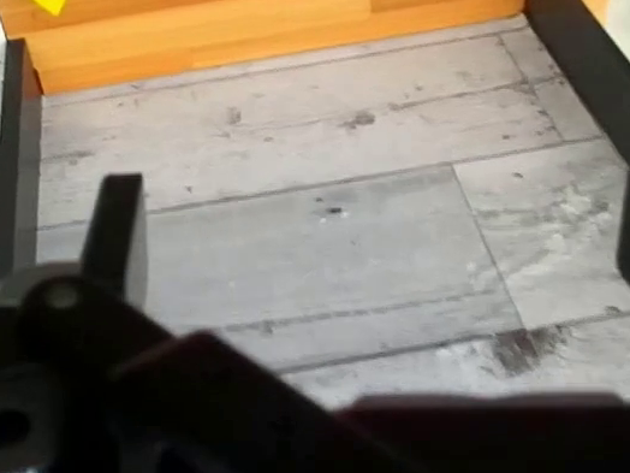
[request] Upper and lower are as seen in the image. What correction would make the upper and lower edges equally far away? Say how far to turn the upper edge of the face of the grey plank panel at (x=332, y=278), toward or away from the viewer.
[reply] turn it toward the viewer by 37°
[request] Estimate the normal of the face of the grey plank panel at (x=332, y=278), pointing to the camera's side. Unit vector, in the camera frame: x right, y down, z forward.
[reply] x=-0.08, y=-0.64, z=-0.77
